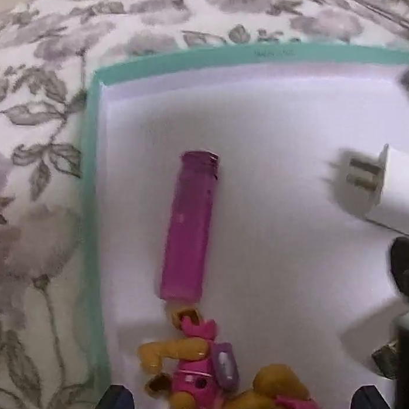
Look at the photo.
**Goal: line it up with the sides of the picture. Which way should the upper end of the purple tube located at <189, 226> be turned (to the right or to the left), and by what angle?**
Turn it to the left by 8 deg

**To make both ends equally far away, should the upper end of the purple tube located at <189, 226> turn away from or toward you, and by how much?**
Turn it toward me by 26 deg

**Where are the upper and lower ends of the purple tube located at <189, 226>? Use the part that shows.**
<200, 150> and <180, 302>

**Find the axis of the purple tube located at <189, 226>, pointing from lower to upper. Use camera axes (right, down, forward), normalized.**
[0.10, -0.87, 0.48]

